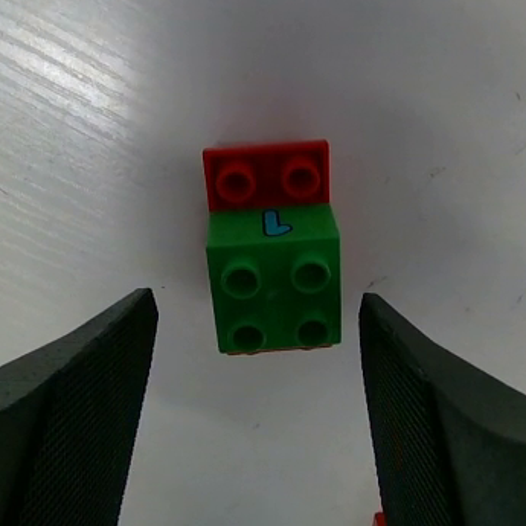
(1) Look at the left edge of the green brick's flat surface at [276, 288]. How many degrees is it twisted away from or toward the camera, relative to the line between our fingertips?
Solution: 4 deg toward the camera
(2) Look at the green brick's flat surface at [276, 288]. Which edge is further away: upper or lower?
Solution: The lower edge
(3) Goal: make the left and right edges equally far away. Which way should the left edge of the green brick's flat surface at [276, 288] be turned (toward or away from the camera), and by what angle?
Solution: Turn it 4 deg away from the camera
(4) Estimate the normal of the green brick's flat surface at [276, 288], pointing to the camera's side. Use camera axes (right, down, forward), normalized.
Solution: x=0.04, y=0.46, z=-0.89
